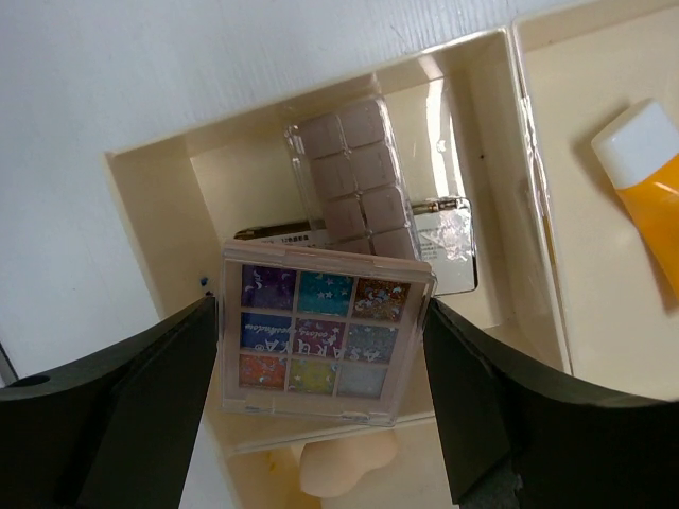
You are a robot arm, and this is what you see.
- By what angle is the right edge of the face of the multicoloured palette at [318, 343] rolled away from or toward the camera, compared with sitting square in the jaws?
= 0 degrees.
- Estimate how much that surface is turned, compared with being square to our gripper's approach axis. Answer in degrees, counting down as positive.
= -27
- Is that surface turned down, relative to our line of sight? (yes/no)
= Yes.
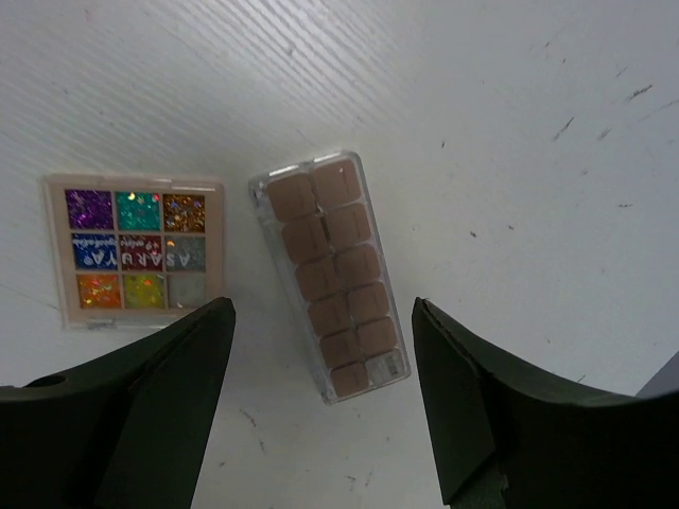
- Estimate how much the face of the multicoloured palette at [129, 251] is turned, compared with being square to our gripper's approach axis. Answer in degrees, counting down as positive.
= -29
